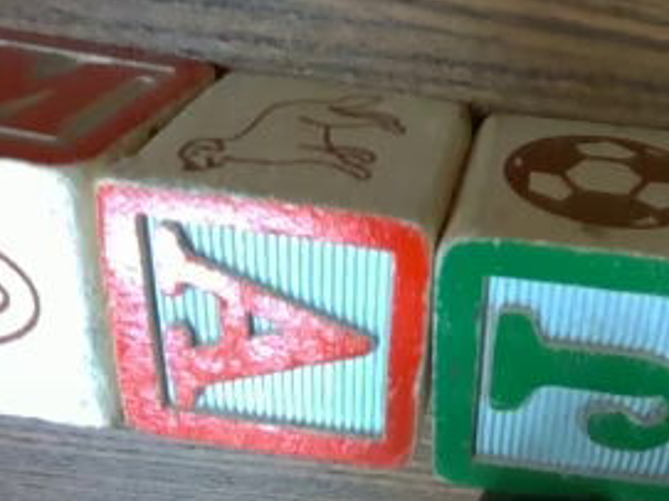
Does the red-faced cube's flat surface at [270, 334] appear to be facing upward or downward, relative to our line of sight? down
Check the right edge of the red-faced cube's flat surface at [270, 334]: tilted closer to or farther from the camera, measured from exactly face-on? closer
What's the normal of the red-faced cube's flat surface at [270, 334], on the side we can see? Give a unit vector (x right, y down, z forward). [-0.26, 0.46, -0.85]
